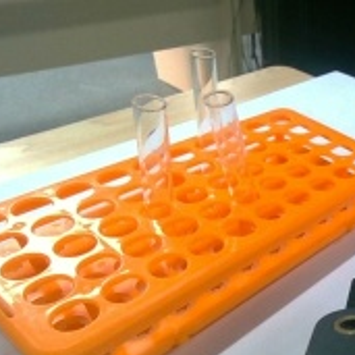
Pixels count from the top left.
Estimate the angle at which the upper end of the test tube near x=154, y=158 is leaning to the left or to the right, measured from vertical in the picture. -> Left by 5 degrees
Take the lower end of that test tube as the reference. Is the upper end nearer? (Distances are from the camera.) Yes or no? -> Yes
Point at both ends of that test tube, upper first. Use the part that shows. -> x=148, y=94 and x=159, y=218
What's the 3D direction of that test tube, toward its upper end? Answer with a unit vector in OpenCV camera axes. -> [-0.01, -0.69, -0.72]
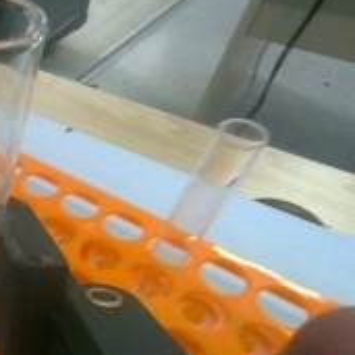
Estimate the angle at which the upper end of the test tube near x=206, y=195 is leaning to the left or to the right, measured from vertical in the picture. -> Right by 30 degrees
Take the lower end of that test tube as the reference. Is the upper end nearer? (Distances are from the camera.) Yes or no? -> Yes
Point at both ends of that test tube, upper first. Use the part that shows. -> x=250, y=120 and x=166, y=263
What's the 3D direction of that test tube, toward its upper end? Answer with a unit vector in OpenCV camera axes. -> [0.26, -0.65, -0.71]
